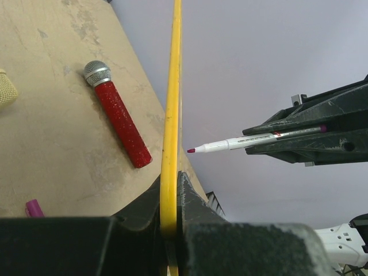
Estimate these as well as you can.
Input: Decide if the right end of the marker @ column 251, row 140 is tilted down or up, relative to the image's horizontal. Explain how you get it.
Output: Ends: right column 326, row 128; left column 187, row 151
Result: Up.
